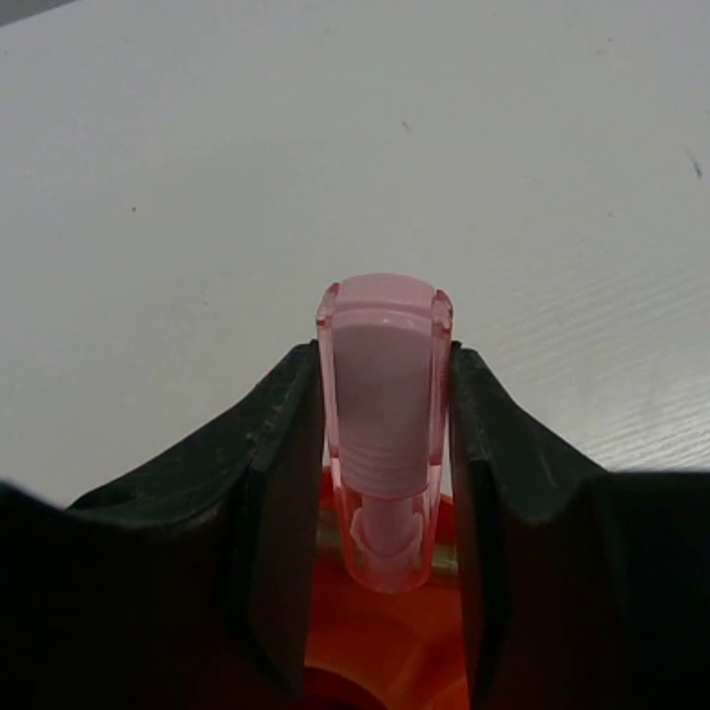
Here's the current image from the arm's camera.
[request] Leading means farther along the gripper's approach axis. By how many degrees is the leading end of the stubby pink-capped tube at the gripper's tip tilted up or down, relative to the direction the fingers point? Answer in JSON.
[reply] {"direction": "up", "degrees": 75}
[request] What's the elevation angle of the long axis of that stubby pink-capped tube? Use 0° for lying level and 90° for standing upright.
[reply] 55°
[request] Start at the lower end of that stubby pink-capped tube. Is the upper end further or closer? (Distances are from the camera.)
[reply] closer
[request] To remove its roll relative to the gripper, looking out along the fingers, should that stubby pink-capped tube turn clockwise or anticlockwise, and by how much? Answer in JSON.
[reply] {"turn": "none", "degrees": 0}
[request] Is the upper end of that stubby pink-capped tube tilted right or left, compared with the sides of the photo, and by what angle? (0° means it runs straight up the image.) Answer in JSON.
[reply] {"direction": "left", "degrees": 3}
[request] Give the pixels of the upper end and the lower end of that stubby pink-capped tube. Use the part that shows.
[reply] column 377, row 274 and column 395, row 591
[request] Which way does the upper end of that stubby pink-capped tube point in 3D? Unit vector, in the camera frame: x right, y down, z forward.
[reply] x=-0.07, y=-0.75, z=-0.66
